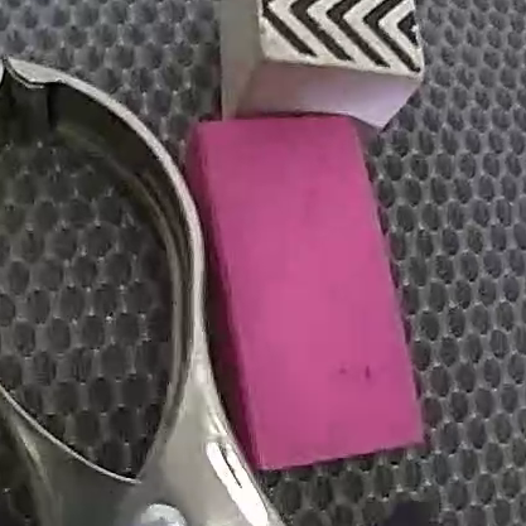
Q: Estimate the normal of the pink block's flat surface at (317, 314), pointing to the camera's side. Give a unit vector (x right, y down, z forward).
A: x=0.25, y=-0.30, z=-0.92
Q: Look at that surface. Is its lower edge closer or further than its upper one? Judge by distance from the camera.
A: Closer
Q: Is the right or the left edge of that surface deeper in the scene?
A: The right edge
